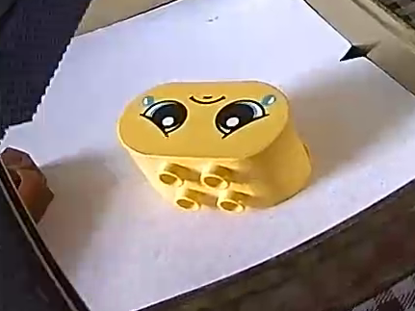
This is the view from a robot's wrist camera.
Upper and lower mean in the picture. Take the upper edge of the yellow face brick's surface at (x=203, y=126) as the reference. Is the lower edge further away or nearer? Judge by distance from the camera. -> Nearer
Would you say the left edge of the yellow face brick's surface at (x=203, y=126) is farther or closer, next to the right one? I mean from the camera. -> Farther
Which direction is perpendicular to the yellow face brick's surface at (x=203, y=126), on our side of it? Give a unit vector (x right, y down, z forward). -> x=-0.31, y=-0.60, z=-0.74
